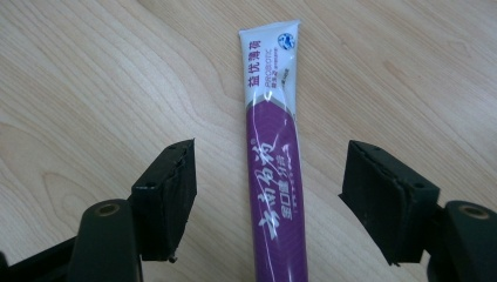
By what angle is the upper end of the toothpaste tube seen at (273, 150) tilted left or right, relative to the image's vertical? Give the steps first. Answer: Ends: upper (262, 24); lower (283, 281)
Result: Left by 5°
